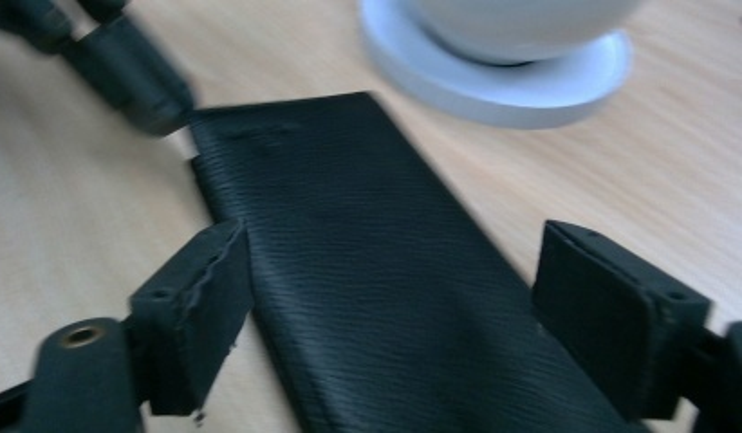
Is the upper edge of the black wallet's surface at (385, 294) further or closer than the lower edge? Further.
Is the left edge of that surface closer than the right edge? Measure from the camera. Yes.
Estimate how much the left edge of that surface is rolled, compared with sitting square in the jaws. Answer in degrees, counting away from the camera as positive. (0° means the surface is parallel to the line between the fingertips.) -6
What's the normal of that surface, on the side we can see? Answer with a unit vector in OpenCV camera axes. x=0.14, y=-0.53, z=-0.83
